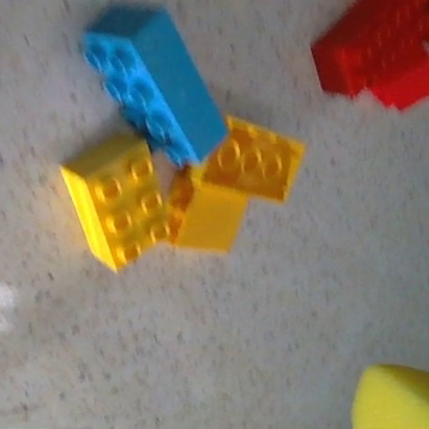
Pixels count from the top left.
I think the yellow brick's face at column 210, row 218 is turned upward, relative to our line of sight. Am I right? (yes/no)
no
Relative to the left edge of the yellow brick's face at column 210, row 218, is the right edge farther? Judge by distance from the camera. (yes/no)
yes
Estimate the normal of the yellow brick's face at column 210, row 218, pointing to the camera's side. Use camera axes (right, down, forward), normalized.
(0.67, 0.37, -0.64)
